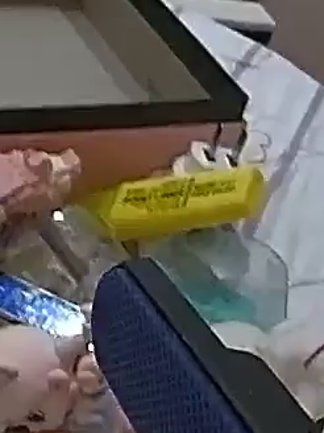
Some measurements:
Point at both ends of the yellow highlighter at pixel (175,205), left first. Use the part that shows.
(82,218) and (267,190)

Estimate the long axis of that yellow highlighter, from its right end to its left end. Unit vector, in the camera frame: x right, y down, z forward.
(-0.79, 0.09, 0.60)

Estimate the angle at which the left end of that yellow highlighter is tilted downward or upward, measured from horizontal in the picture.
9° downward

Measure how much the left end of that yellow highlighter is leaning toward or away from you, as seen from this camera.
37° away from me

